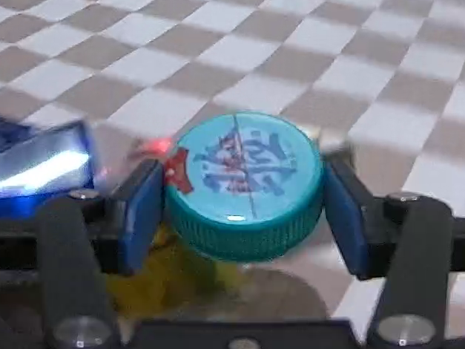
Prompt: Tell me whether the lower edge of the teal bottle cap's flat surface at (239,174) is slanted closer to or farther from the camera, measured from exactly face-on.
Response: closer to the camera

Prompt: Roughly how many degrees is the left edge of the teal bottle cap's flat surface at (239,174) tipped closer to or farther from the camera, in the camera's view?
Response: farther from the camera by 4°

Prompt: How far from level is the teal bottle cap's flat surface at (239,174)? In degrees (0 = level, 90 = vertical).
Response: 4°

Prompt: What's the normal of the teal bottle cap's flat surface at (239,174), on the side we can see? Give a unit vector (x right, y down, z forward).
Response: (-0.06, -0.69, -0.72)

